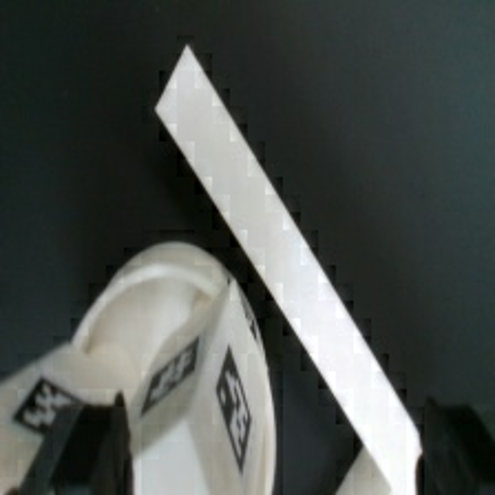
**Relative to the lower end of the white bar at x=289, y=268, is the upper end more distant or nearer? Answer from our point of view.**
nearer

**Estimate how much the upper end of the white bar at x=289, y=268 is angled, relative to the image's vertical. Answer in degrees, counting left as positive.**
32

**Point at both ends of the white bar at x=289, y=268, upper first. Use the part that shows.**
x=171, y=78 and x=420, y=479

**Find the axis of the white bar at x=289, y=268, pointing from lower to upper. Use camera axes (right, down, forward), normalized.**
[-0.73, -0.65, -0.20]

